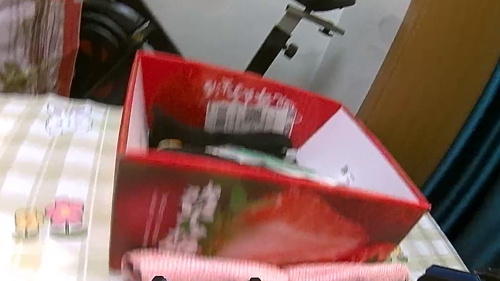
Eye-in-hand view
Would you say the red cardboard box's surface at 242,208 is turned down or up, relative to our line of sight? Down.
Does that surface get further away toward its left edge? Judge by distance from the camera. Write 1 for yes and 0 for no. 0
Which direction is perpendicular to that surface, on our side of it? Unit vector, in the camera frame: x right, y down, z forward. [0.23, 0.51, -0.83]
